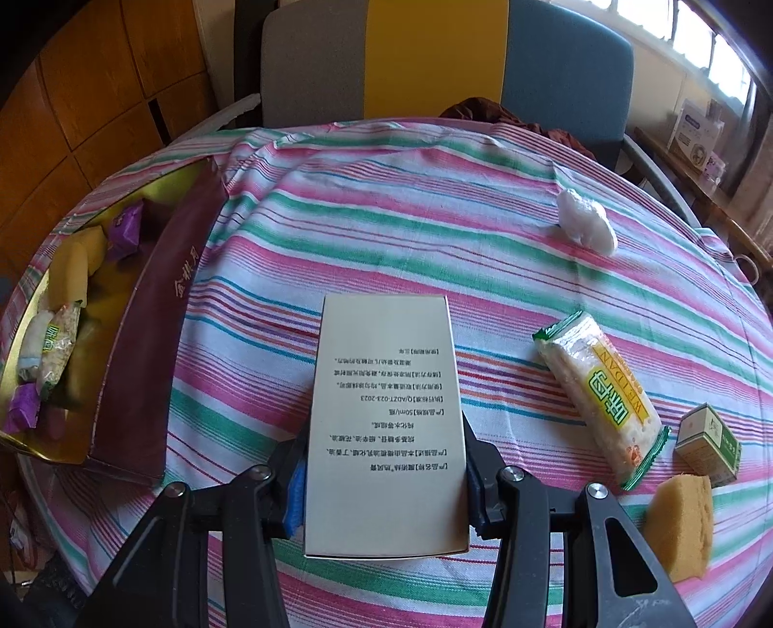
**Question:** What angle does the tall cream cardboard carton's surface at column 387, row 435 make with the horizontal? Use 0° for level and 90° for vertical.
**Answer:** 3°

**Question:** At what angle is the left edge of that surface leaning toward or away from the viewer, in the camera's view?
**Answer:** 2° away

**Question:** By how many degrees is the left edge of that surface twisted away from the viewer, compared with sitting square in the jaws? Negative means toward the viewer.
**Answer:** 2

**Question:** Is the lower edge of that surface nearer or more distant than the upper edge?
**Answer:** nearer

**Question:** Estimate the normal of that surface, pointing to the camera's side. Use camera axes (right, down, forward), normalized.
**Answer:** [-0.03, -0.56, -0.83]

